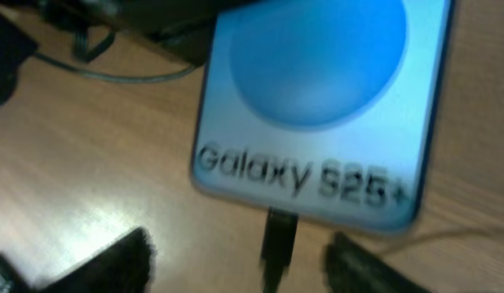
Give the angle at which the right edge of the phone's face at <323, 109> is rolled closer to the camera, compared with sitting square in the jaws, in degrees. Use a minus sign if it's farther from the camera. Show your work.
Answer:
Normal (right, down, forward): (-0.36, -0.07, -0.93)
Line between the fingertips: (1.00, 0.01, 0.04)
Result: 23
